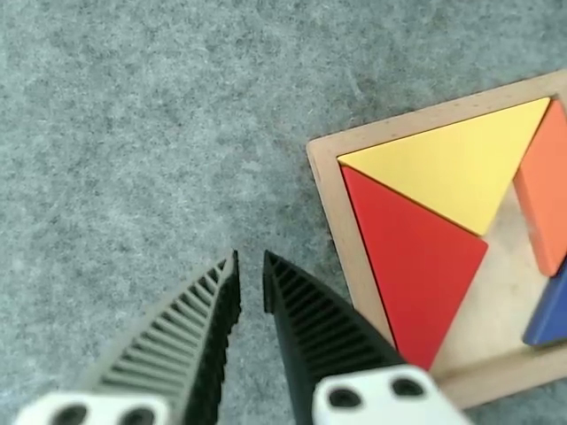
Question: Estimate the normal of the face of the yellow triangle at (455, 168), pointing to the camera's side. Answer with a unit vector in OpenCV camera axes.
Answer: (0.01, -0.14, -0.99)

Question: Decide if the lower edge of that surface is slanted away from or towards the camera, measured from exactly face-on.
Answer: Towards.

